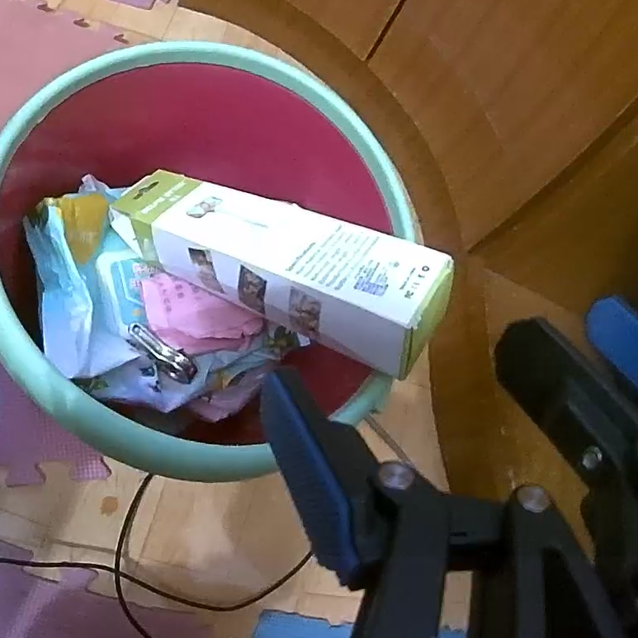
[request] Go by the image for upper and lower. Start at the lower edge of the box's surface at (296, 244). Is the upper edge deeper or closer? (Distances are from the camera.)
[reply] Deeper
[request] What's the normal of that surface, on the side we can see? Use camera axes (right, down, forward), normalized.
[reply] x=-0.07, y=-0.67, z=-0.74
